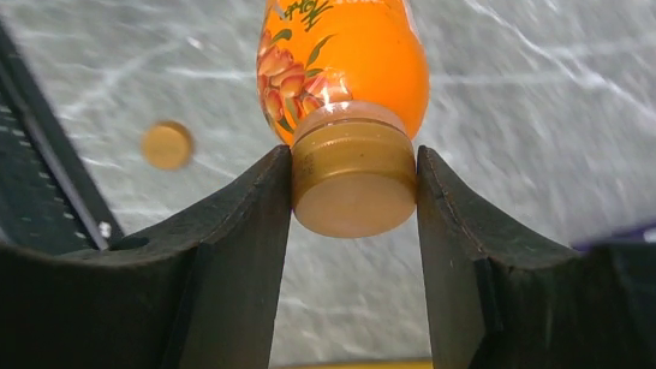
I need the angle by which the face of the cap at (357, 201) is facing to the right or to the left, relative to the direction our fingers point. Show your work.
Normal (right, down, forward): [0.03, 0.77, -0.64]
Fingers: [0.06, -0.87, 0.49]
Result: 6° to the right
